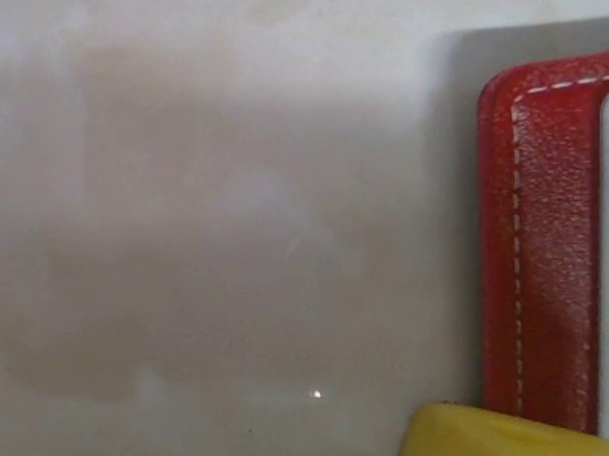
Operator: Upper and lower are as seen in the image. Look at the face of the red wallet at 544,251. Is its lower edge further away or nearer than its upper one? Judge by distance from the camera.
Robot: Further away
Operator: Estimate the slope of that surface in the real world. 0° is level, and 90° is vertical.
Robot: 17 degrees
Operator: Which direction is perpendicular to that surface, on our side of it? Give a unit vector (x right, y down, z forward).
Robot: (-0.04, 0.24, -0.97)
